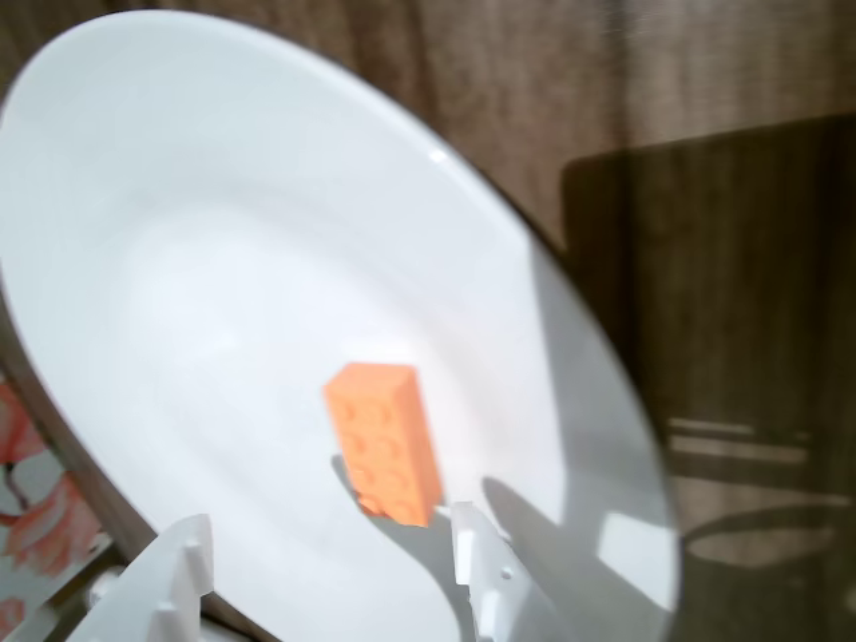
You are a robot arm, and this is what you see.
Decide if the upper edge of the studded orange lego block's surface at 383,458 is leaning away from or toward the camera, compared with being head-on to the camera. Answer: toward the camera
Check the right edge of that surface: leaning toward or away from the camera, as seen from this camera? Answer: toward the camera
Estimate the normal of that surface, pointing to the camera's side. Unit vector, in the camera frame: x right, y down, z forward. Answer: (-0.39, 0.39, -0.83)
